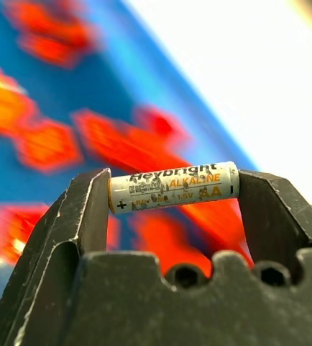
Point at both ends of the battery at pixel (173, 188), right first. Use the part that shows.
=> (239, 179) and (108, 197)
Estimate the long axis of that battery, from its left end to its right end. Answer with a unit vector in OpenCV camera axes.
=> [0.98, -0.15, -0.09]
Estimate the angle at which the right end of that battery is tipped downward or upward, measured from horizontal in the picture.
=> up by 8°
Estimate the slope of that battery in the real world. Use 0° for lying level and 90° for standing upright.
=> 14°
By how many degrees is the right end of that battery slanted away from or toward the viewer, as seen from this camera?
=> toward by 3°
